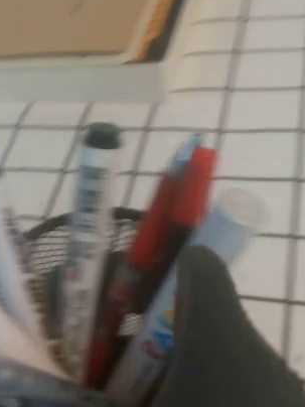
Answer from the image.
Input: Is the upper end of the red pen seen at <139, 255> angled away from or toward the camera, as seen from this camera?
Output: Toward
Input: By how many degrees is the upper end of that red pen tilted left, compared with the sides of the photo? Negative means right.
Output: -24
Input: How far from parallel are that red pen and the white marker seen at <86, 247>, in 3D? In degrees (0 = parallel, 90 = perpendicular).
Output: 17°
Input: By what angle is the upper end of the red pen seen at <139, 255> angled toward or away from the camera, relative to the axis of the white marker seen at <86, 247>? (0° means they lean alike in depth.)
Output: Toward by 10°
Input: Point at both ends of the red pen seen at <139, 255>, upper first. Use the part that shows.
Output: <195, 133> and <82, 382>
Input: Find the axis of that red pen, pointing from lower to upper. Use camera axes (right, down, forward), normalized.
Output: x=0.34, y=-0.79, z=-0.51
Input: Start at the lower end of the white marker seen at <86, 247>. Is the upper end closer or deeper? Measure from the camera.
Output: Closer
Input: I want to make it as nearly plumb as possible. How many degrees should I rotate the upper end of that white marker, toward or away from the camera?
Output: Turn it toward the camera by 23°
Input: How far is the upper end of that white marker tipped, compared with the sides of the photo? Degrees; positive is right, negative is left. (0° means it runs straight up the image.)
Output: 7
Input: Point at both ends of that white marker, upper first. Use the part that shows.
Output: <102, 122> and <70, 379>
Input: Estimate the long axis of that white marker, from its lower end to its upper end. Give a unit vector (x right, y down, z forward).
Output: x=0.15, y=-0.93, z=-0.35
